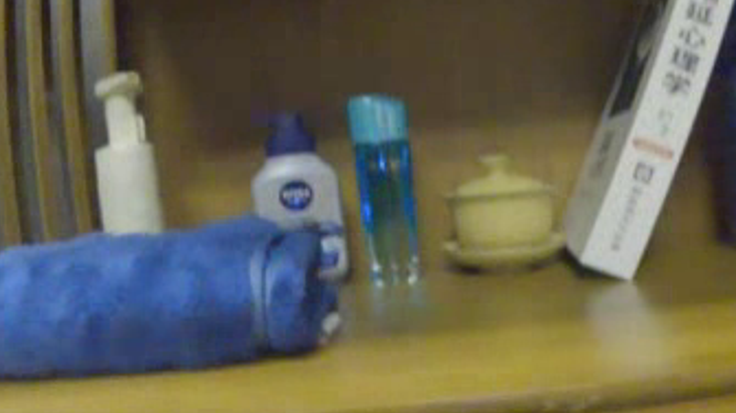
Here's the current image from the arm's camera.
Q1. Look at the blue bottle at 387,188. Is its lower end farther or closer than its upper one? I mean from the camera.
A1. Farther

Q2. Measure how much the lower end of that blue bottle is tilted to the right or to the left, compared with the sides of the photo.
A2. 6 degrees right

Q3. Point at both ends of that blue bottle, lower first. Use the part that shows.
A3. 397,284 and 377,93

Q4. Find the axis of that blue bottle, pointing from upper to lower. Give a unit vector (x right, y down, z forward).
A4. (0.10, 0.98, 0.18)

